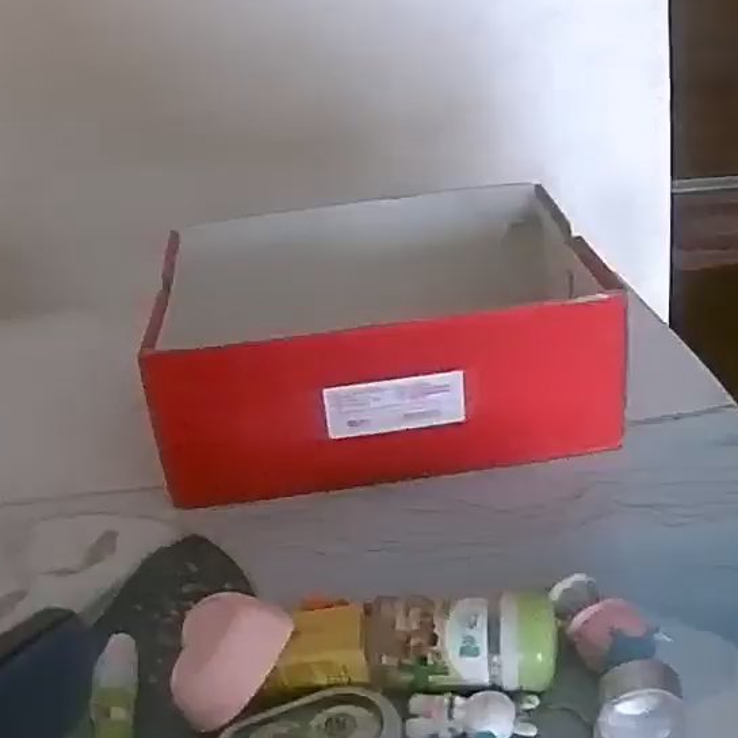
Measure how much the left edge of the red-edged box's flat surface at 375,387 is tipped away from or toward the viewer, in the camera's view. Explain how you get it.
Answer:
Normal (right, down, forward): (0.10, 0.52, -0.85)
Result: toward the viewer by 7°
